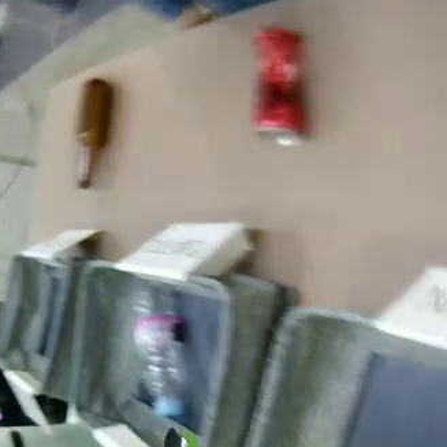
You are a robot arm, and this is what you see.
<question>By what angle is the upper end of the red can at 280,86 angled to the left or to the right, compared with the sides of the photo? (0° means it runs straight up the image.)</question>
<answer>to the left by 2 degrees</answer>
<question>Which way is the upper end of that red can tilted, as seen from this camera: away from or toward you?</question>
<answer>away from me</answer>
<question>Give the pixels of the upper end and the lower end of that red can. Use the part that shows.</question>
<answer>277,28 and 280,144</answer>
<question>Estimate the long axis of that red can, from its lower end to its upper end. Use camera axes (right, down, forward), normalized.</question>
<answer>x=0.11, y=-0.97, z=0.22</answer>
